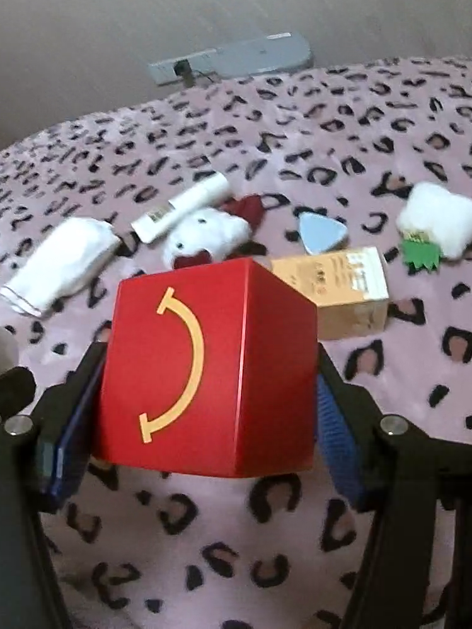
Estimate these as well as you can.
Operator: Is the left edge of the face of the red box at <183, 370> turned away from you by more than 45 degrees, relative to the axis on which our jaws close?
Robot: No.
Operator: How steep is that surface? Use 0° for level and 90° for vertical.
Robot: 19 degrees.
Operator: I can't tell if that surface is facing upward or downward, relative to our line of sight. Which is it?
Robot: Upward.
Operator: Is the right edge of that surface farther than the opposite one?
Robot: No.
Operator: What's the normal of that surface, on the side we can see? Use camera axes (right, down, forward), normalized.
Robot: x=-0.40, y=-0.28, z=-0.87
